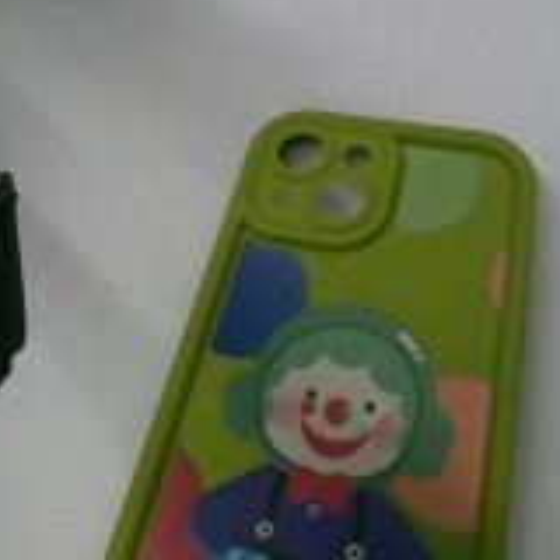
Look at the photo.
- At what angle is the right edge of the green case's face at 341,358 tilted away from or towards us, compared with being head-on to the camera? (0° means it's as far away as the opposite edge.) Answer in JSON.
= {"direction": "towards", "degrees": 4}
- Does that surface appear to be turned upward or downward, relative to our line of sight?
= Up
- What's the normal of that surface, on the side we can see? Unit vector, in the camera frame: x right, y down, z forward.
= x=-0.14, y=-0.44, z=-0.88
